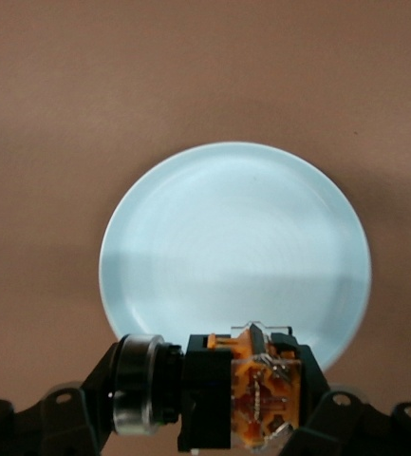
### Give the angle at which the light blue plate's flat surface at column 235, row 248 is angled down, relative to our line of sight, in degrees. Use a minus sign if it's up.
14

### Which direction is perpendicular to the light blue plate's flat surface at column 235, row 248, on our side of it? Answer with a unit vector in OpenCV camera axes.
(-0.08, 0.19, -0.98)

